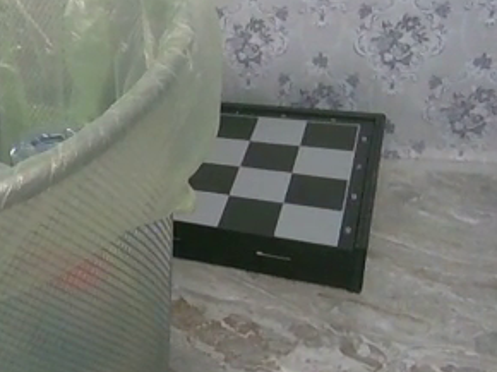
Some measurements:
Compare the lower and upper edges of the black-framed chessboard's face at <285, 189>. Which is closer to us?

The lower edge

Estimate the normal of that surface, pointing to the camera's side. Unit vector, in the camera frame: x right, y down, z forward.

(0.02, -0.79, -0.61)

